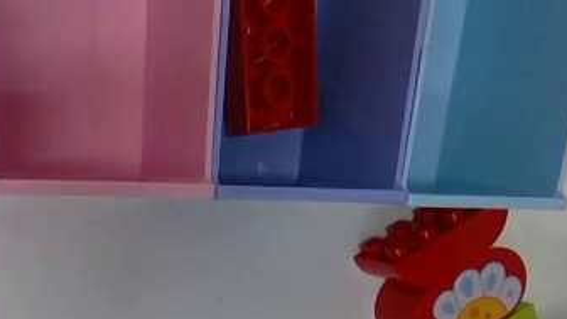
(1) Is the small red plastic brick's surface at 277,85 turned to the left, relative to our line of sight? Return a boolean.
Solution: false
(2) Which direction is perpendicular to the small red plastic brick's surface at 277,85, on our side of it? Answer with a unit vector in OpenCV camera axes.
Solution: x=0.37, y=0.02, z=-0.93
